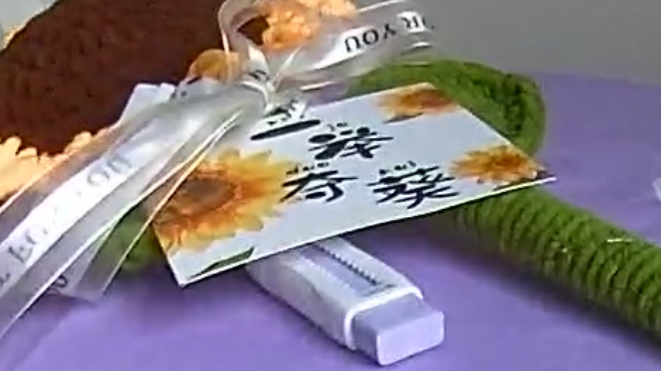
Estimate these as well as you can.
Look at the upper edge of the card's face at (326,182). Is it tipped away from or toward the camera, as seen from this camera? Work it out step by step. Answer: Normal (right, down, forward): x=-0.14, y=-0.86, z=-0.50
Result: away
